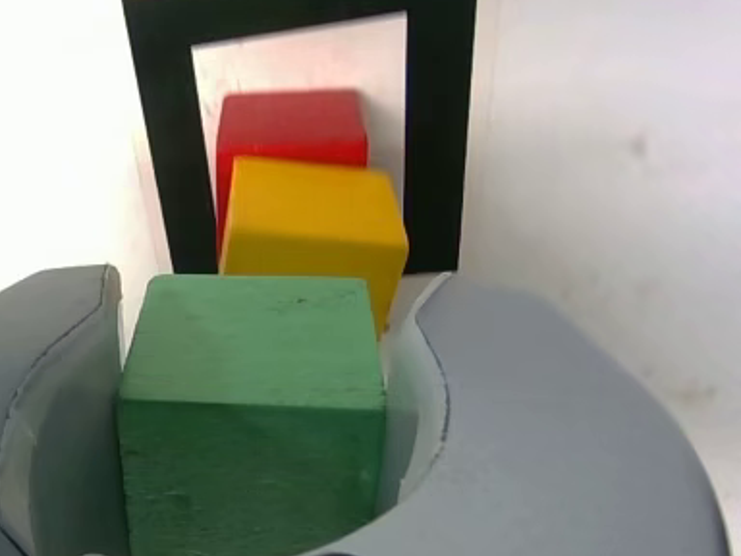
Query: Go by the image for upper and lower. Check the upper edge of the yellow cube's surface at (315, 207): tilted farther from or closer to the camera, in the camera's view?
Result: farther
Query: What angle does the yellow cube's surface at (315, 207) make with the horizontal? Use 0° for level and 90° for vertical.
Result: 89 deg
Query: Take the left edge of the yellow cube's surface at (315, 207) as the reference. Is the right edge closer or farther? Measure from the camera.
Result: farther
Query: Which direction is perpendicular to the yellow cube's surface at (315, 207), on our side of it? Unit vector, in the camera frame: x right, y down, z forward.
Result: (0.22, -0.82, -0.53)
